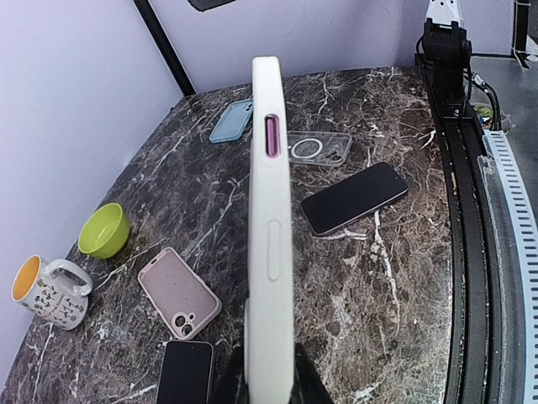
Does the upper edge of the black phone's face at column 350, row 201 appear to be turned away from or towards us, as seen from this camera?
Away

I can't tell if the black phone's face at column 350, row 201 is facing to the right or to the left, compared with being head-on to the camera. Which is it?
Left

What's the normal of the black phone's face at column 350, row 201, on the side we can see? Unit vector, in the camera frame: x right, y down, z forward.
(-0.34, -0.63, -0.69)

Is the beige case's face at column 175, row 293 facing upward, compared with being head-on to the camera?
Yes

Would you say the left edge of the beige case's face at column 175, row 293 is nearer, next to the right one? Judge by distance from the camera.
No

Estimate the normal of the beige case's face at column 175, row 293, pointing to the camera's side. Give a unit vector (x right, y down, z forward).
(-0.30, -0.63, -0.71)

